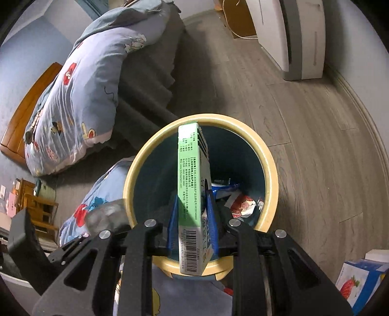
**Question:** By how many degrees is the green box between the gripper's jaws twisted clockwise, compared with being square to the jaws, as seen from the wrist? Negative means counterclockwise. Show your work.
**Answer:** Ends: upper (x=191, y=122); lower (x=195, y=276)
Axis, lower to upper (right, down, forward): [-0.02, -0.96, 0.28]
Fingers: [-0.02, -0.25, 0.97]
Result: -1

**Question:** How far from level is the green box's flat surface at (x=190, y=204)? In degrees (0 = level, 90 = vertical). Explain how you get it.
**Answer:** Normal (right, down, forward): [-0.26, -0.26, -0.93]
Up: [-0.39, -0.41, -0.83]
Result: 13°.

